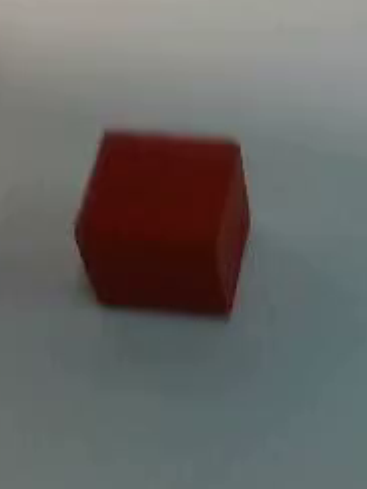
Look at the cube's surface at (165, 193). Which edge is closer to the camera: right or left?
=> Right
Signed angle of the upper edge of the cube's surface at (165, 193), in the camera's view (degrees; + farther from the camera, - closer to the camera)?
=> 42
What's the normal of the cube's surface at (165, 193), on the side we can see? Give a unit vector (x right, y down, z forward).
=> x=-0.13, y=-0.63, z=-0.76
